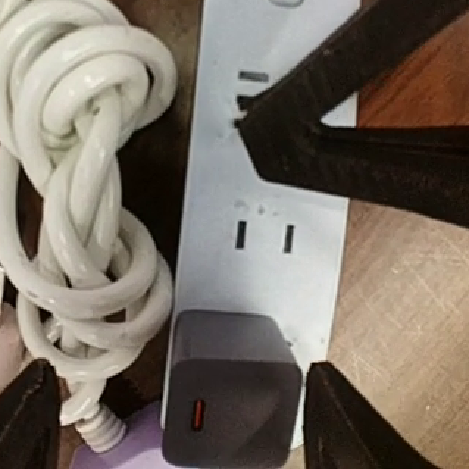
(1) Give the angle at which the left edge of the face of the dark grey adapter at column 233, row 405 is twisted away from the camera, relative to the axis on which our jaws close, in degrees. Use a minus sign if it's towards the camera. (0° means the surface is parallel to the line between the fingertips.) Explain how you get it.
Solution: Normal (right, down, forward): x=0.07, y=0.12, z=-0.99
Line between the fingertips: x=0.99, y=-0.01, z=0.11
Result: 2
